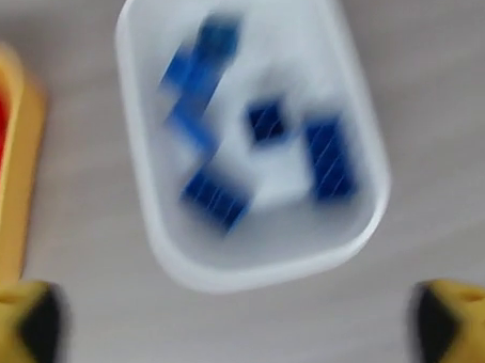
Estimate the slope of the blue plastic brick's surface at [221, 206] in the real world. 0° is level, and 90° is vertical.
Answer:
10 deg
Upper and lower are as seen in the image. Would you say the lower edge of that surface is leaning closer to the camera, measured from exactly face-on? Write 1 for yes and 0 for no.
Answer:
0
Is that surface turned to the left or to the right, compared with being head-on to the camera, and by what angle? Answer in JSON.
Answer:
{"direction": "left", "degrees": 9}
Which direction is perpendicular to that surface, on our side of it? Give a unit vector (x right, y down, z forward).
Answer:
(-0.11, 0.08, -0.99)
